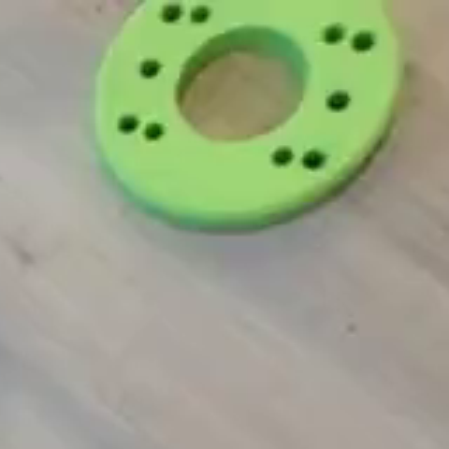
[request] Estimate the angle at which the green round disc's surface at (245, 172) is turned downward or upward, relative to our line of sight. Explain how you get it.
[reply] Normal (right, down, forward): [0.05, -0.21, -0.98]
Result: 15° upward
